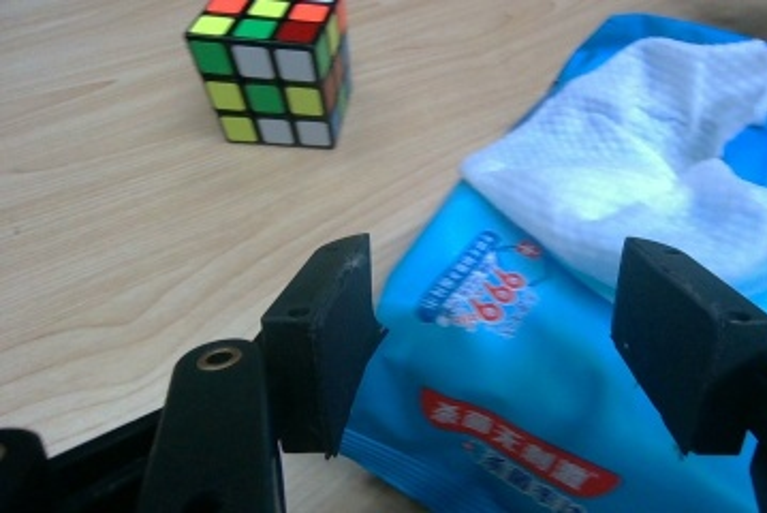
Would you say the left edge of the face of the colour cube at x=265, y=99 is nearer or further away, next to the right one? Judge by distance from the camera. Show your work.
Normal (right, down, forward): [-0.12, 0.79, -0.60]
Result: Further away.

